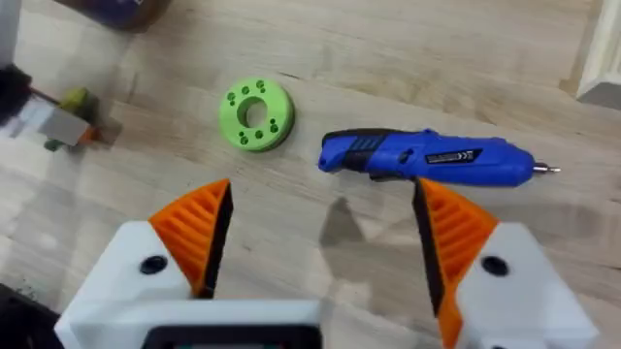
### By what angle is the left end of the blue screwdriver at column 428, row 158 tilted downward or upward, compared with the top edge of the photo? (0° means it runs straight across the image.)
5° upward.

